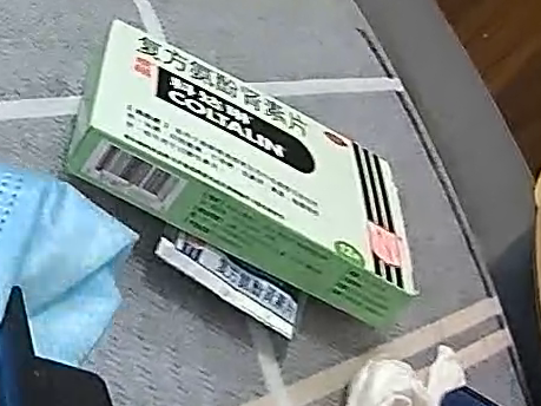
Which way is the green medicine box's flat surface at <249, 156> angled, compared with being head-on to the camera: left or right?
Right.
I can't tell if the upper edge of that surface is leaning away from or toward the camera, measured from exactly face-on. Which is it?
Away from the camera.
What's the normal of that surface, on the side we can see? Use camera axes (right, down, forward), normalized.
[0.58, -0.63, -0.53]
